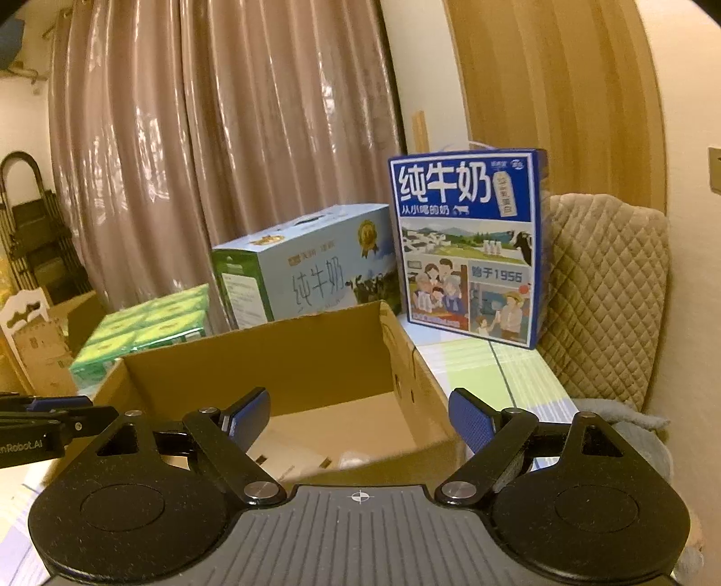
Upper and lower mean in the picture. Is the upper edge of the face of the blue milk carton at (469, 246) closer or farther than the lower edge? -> Closer.
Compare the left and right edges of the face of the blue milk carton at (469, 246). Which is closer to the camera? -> The right edge.
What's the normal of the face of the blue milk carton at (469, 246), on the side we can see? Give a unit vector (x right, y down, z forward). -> (-0.64, 0.38, -0.67)
